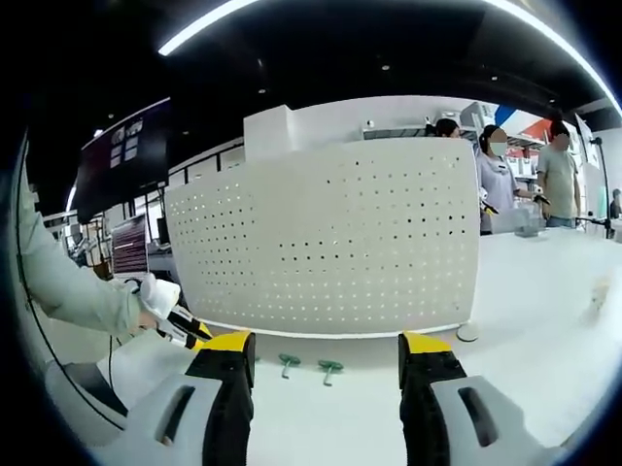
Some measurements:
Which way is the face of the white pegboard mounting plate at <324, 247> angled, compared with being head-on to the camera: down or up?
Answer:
Down.
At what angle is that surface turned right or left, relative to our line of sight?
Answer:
12° left.
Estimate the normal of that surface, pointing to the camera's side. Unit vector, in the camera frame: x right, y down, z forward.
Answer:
(-0.26, 0.17, -0.95)
